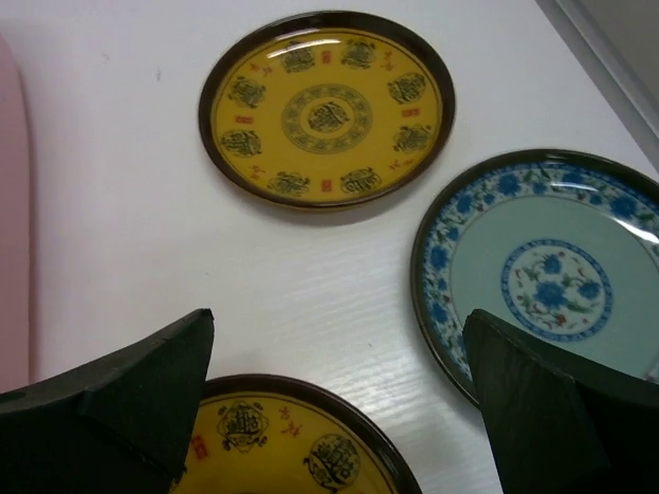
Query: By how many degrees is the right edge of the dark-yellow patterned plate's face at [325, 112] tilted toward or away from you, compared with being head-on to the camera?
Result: Toward by 6°
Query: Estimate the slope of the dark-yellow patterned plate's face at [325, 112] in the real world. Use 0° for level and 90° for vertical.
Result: 1°
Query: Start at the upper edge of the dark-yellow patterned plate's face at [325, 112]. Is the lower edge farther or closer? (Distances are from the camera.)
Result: Closer
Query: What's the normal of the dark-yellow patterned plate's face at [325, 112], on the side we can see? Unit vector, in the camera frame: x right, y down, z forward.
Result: (-0.07, -0.41, -0.91)
